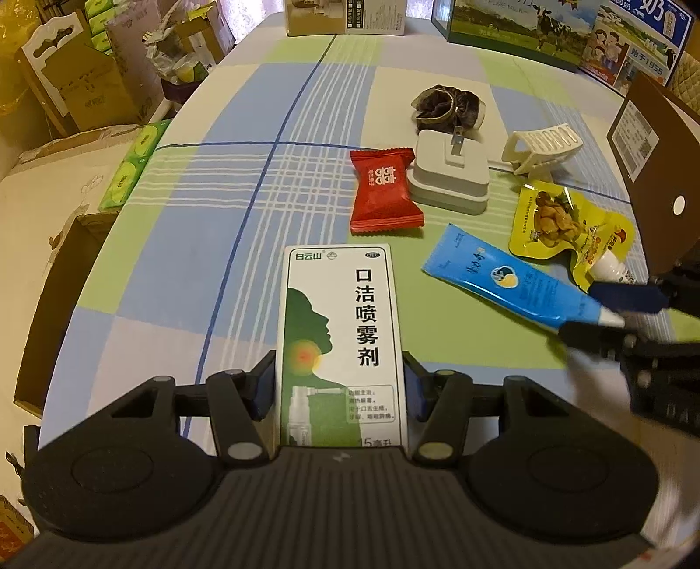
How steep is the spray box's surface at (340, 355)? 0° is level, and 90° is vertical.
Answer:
6 deg.
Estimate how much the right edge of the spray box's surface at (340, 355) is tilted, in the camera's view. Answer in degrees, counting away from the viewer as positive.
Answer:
-4
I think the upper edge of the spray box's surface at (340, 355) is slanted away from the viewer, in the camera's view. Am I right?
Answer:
Yes.
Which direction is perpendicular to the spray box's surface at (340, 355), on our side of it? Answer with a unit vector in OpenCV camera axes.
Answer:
x=-0.04, y=-0.54, z=-0.84
